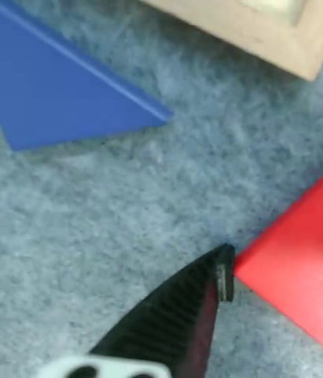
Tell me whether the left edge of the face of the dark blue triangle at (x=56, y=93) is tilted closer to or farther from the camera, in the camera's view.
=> Farther.
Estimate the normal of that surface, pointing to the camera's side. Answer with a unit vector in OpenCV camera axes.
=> (-0.29, 0.33, -0.90)
